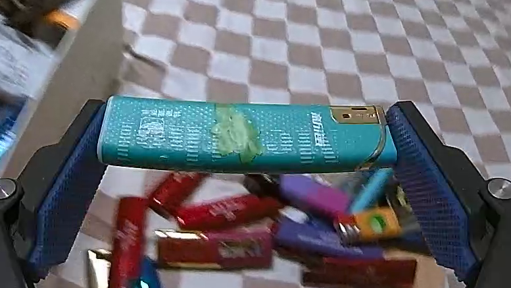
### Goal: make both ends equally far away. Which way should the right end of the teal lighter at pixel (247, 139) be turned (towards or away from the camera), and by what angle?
turn it 4° towards the camera

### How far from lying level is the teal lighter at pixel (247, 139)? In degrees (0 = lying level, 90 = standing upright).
5°

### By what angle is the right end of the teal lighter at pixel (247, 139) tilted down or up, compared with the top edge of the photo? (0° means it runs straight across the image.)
2° down

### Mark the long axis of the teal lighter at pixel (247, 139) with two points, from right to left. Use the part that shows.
(395, 139) and (98, 127)

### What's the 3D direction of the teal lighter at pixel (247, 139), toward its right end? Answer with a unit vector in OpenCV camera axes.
x=1.00, y=0.04, z=0.08

